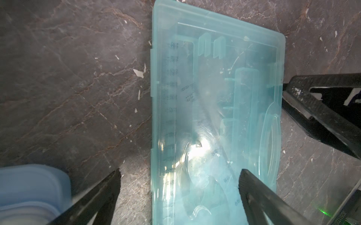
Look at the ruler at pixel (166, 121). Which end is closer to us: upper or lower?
upper

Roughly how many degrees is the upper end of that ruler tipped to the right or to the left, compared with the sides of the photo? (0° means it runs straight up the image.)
1° right

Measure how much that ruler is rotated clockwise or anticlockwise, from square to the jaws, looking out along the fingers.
2° clockwise

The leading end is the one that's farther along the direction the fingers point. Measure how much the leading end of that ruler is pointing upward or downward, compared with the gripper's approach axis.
67° up

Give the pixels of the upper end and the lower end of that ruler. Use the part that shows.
(167, 30) and (165, 224)

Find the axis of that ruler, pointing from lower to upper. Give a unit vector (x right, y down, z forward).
[0.02, -0.99, -0.11]

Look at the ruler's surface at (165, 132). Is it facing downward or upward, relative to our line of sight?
down

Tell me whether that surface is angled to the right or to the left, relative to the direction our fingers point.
right

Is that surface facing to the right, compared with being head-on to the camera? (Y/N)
Y

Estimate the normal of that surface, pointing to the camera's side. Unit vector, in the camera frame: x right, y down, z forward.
[0.35, 0.11, -0.93]

